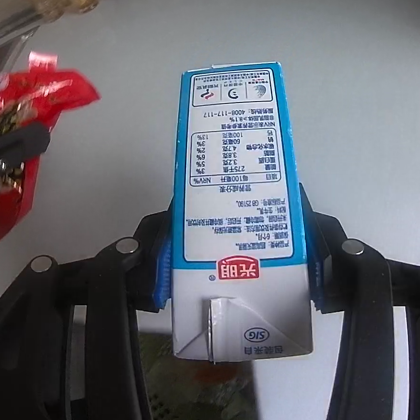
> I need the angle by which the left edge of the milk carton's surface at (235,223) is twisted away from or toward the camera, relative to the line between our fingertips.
5° away from the camera
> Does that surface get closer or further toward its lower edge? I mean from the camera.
closer
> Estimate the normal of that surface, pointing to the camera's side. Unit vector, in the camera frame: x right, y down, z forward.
(-0.18, -0.24, -0.95)
